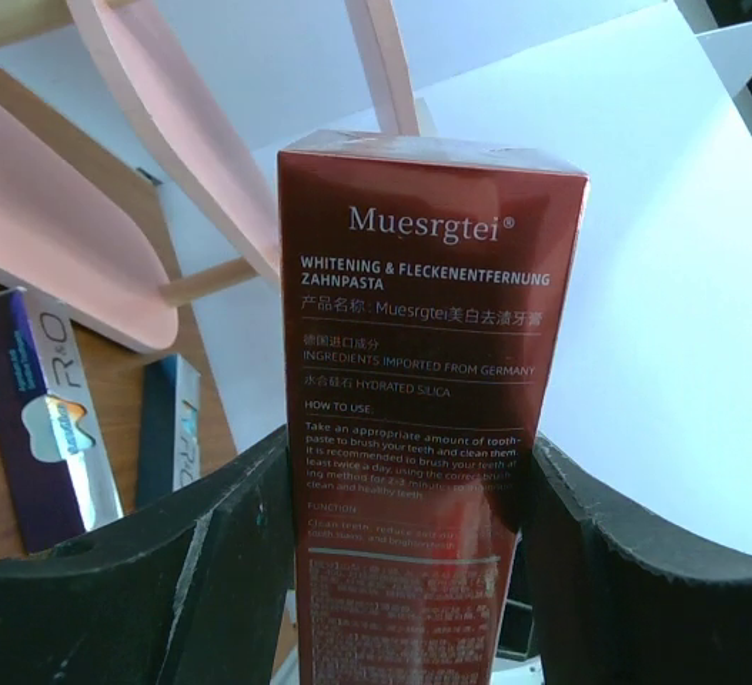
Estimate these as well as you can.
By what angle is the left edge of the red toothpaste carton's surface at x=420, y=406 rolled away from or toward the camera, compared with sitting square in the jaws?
toward by 1°

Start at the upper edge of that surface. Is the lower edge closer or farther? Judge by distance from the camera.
farther

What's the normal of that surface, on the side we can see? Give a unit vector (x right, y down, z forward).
[-0.08, 0.41, -0.91]

